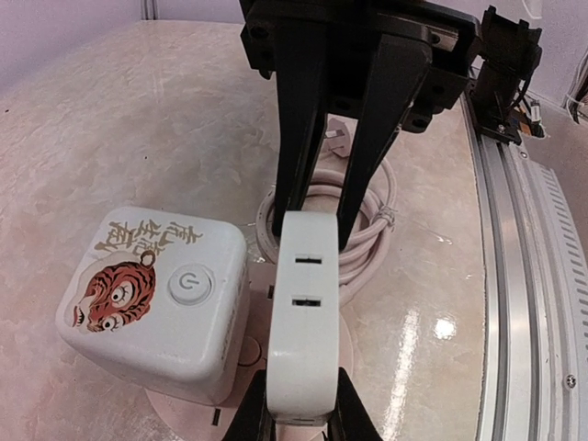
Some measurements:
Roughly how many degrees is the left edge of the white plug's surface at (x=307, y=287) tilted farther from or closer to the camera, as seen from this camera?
closer by 3°
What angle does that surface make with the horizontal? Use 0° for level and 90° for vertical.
4°
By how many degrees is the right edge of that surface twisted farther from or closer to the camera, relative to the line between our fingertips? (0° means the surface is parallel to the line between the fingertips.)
farther by 2°
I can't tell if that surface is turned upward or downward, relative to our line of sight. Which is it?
up
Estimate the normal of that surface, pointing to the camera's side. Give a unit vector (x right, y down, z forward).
[0.01, -0.65, -0.76]
